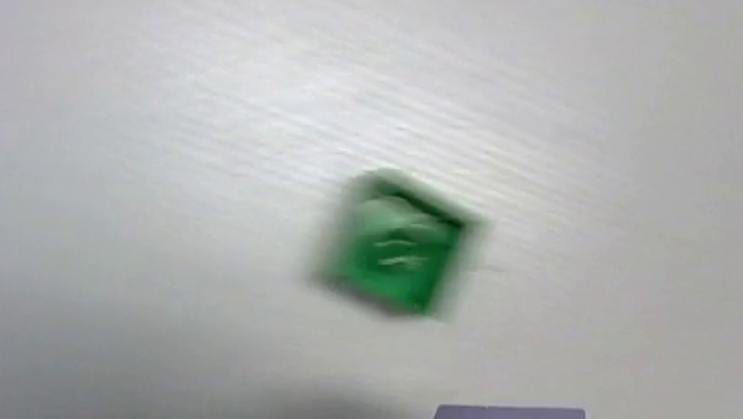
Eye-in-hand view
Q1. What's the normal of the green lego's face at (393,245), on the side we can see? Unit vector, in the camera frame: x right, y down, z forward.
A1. x=0.26, y=0.17, z=-0.95

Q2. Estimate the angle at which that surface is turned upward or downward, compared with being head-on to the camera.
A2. downward by 13 deg

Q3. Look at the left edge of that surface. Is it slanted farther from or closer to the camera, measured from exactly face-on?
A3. closer to the camera

